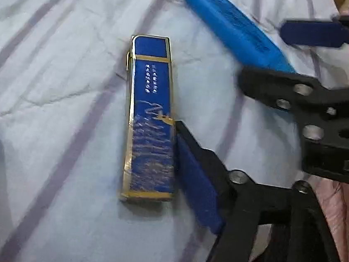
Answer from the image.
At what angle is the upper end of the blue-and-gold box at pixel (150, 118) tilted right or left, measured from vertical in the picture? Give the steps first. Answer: Ends: upper (148, 34); lower (146, 201)
Result: 1° right.
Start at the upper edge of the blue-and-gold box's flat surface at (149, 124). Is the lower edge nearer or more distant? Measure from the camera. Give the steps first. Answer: Normal (right, down, forward): (0.28, -0.29, -0.91)
Result: Nearer.
